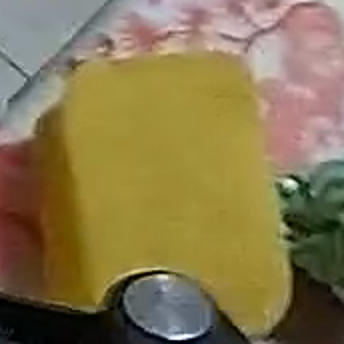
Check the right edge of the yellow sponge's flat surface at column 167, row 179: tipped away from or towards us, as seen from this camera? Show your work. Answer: Normal (right, down, forward): (0.37, -0.40, -0.84)
Result: away from us
